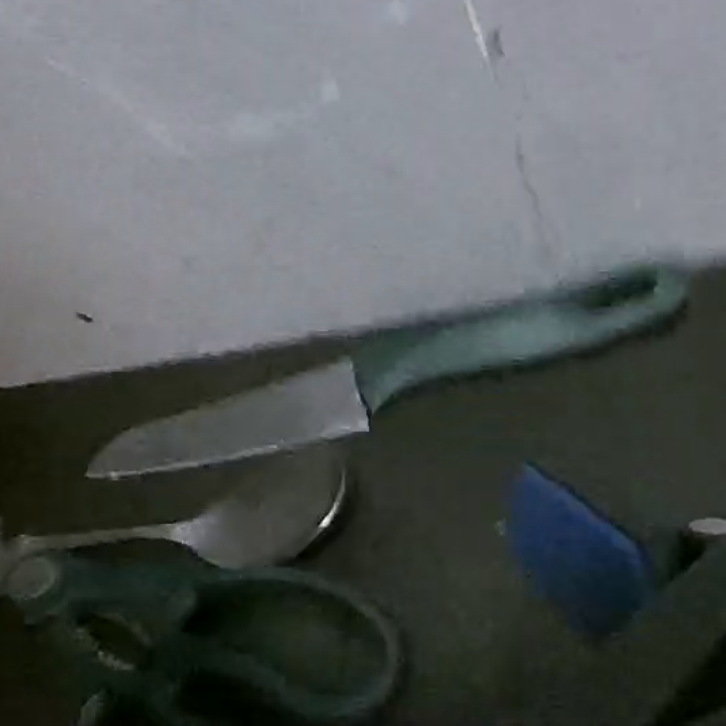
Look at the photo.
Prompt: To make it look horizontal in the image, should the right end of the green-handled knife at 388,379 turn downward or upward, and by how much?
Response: Turn it downward by 18 degrees.

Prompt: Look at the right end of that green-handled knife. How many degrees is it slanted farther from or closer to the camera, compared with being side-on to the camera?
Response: Closer to the camera by 11 degrees.

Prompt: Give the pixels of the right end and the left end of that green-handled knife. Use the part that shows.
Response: 684,275 and 86,471

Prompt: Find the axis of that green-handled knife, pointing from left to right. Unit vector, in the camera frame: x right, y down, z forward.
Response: [0.93, -0.30, -0.19]

